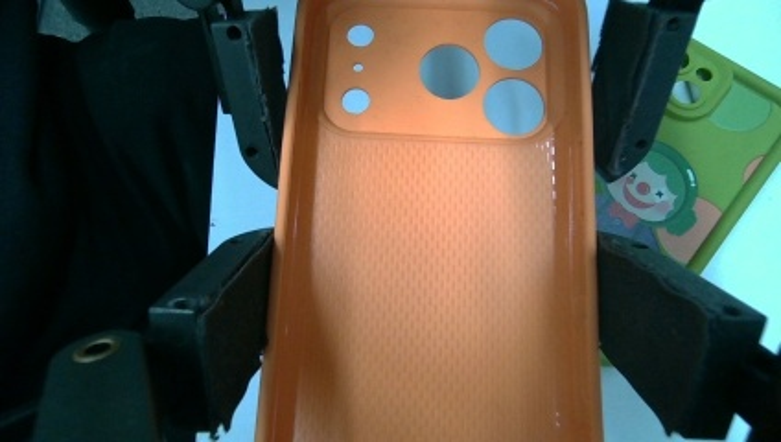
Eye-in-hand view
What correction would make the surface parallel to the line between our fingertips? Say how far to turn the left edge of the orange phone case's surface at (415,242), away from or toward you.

turn it 1° toward me

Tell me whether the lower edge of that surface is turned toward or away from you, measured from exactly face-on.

toward me

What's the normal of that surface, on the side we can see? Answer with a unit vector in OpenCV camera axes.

(-0.01, -0.22, -0.98)

